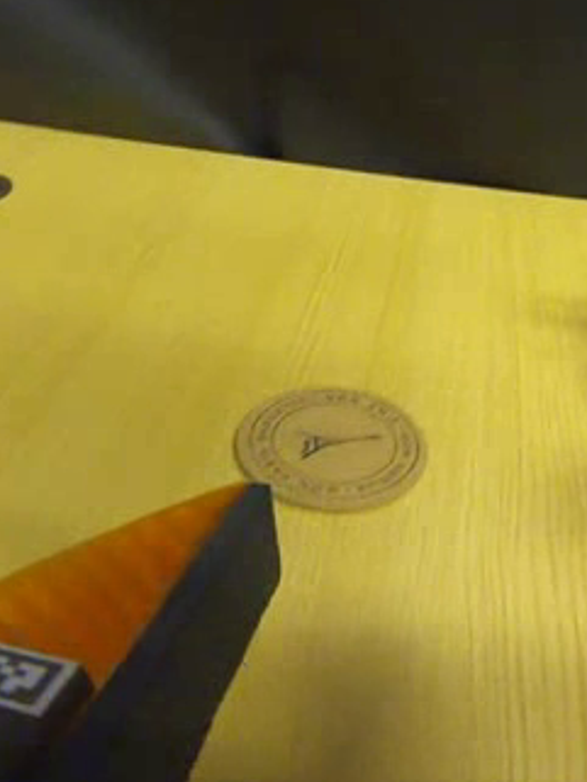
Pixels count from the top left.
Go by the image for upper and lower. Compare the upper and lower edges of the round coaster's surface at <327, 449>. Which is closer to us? Lower.
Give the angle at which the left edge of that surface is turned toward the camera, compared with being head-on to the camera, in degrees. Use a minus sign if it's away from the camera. 4
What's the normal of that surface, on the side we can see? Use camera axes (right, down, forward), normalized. (0.03, -0.73, -0.68)
